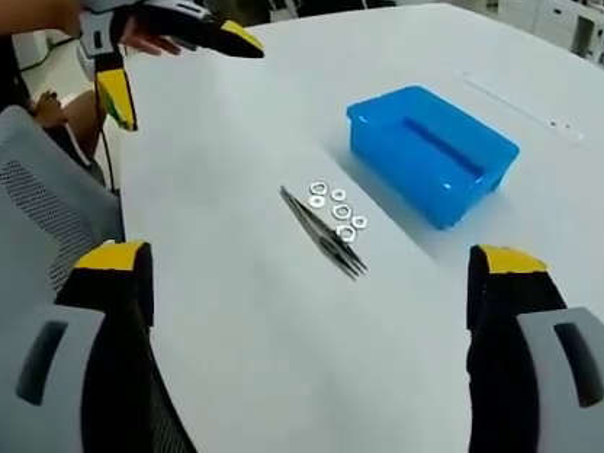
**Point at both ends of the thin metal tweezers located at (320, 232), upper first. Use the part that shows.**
(280, 188) and (362, 275)

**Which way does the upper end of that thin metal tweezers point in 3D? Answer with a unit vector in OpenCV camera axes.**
x=-0.56, y=-0.66, z=0.51

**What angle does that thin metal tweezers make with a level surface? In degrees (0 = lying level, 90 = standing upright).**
0°

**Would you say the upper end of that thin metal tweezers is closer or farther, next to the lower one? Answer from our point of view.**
farther

